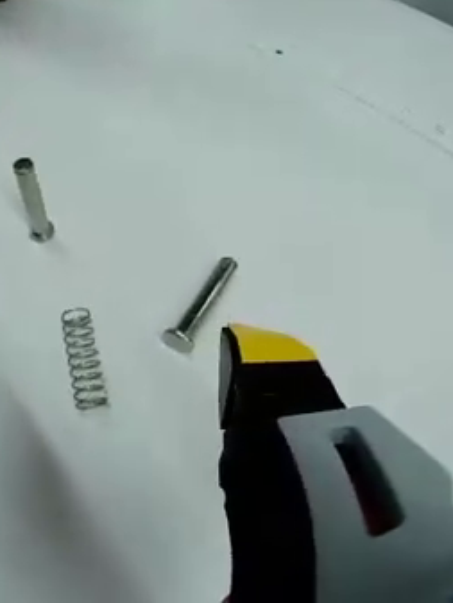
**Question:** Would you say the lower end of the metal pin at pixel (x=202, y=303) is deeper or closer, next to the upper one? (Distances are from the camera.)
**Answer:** Closer

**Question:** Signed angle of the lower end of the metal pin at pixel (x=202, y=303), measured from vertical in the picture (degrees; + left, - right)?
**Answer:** 33

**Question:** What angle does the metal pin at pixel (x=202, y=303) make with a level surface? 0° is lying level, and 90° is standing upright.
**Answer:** 4°

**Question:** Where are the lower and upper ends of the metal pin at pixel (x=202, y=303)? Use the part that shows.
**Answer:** (x=171, y=348) and (x=231, y=258)

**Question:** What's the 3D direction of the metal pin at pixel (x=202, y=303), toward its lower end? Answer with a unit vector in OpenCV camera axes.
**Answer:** [-0.45, 0.77, -0.46]

